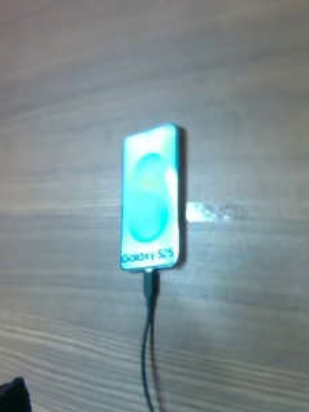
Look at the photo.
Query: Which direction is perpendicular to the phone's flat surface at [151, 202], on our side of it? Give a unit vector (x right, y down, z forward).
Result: (-0.61, -0.24, -0.75)
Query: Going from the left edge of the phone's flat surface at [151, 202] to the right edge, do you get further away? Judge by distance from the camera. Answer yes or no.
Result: no
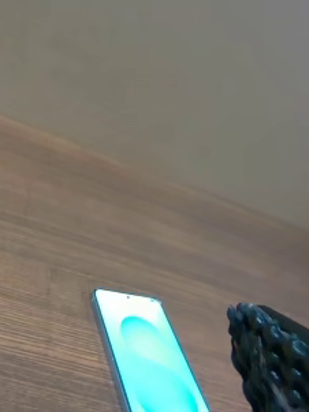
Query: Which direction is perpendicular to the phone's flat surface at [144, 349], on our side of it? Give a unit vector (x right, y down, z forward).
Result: (0.47, -0.77, -0.43)
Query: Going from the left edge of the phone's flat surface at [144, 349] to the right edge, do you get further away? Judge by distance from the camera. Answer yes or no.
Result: yes
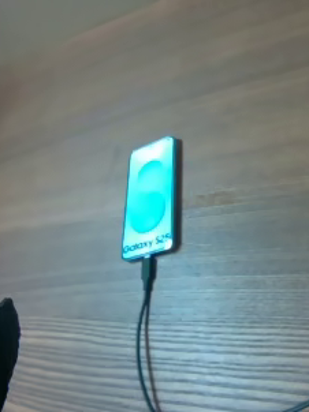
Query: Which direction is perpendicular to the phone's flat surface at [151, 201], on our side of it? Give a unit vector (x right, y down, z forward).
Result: (-0.62, -0.39, -0.68)
